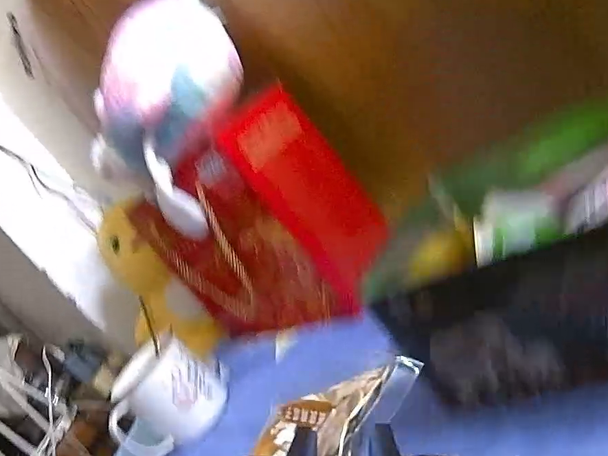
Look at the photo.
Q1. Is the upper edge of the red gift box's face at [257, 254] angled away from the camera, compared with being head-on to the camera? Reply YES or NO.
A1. NO

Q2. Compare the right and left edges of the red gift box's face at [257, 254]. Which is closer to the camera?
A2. The right edge

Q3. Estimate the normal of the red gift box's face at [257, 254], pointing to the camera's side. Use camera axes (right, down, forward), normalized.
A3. (-0.48, 0.57, -0.66)

